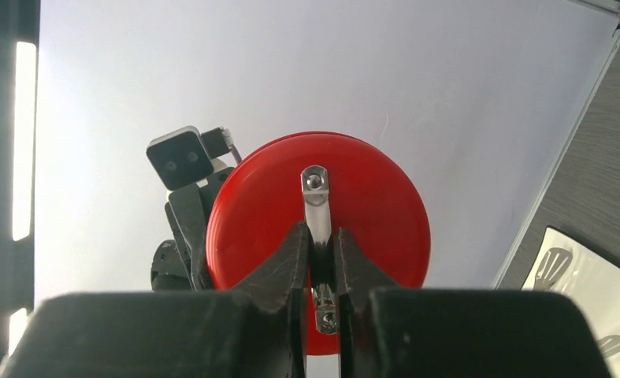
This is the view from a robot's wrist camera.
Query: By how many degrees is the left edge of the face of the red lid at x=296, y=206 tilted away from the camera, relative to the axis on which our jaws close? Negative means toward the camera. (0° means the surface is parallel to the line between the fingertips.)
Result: 0
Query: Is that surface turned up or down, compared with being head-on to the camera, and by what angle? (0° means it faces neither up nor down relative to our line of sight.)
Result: down by 6°
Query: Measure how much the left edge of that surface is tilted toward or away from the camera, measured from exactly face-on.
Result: away by 6°
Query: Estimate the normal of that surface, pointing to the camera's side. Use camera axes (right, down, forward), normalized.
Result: [-0.06, 0.05, -1.00]
